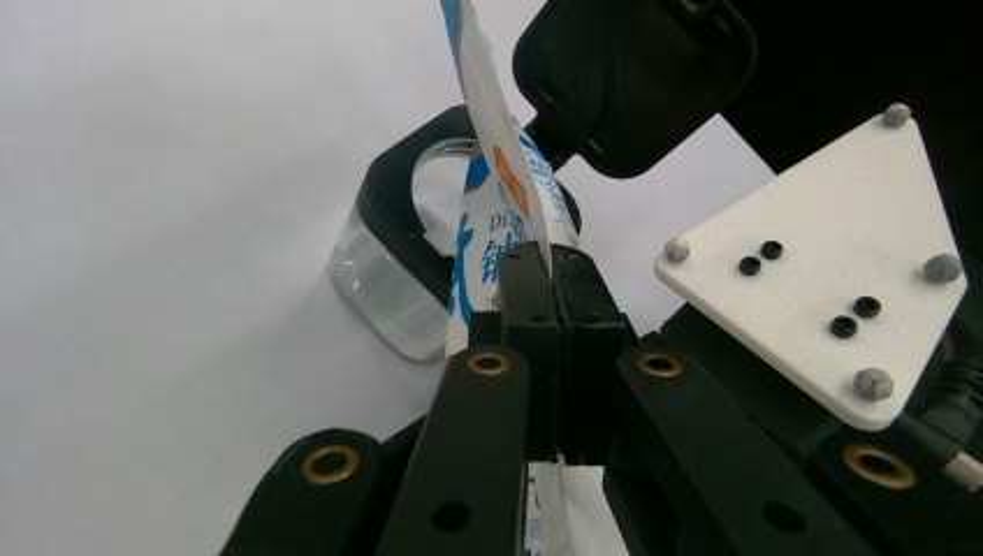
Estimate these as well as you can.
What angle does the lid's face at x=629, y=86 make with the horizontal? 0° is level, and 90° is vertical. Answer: 76°
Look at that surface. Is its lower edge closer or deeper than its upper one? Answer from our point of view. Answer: deeper
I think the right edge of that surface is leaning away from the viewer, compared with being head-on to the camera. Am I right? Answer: no
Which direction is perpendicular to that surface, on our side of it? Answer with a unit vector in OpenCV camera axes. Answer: [-0.45, 0.48, -0.76]
